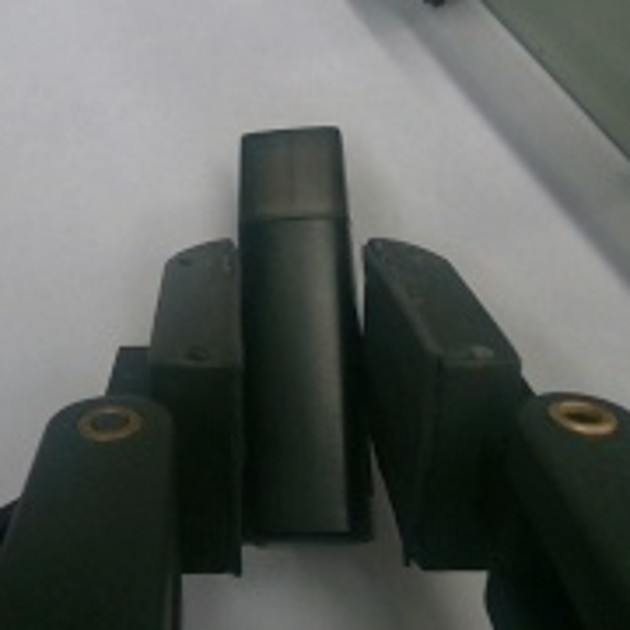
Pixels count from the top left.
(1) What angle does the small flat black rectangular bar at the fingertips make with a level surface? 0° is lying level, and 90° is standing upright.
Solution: 0°.
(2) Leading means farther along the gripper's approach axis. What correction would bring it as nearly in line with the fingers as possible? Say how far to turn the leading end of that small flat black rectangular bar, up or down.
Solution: Turn it 52° down.
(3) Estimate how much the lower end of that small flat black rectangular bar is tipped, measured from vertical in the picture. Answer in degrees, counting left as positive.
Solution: -3
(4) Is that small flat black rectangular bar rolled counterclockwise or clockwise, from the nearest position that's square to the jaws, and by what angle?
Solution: 2° counterclockwise.
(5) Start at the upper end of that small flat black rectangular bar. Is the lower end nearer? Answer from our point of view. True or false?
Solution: True.
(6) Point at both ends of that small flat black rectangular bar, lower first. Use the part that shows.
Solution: [311, 541] and [290, 129]
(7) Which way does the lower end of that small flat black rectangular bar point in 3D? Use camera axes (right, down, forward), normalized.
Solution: (0.05, 0.94, -0.35)
